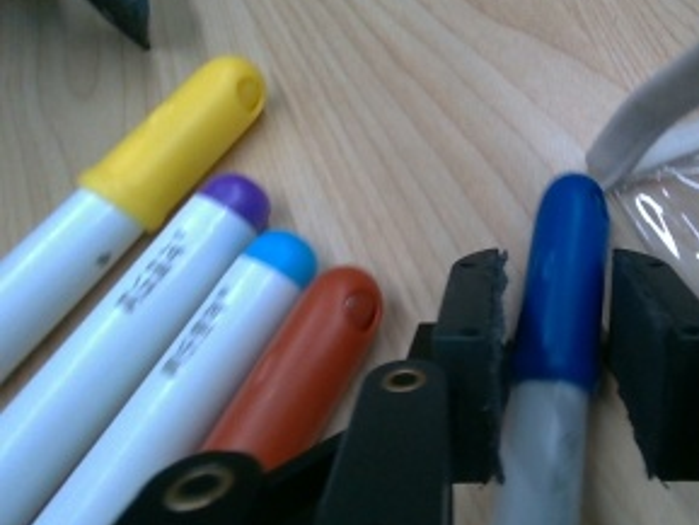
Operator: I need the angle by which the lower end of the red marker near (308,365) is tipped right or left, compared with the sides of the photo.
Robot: 33° left.
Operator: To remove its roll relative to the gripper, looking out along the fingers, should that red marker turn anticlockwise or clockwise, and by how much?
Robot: Turn it 33° anticlockwise.
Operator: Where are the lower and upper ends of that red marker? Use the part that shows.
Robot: (240,468) and (368,274)
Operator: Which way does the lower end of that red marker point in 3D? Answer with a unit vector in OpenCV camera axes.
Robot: x=-0.53, y=0.80, z=-0.27
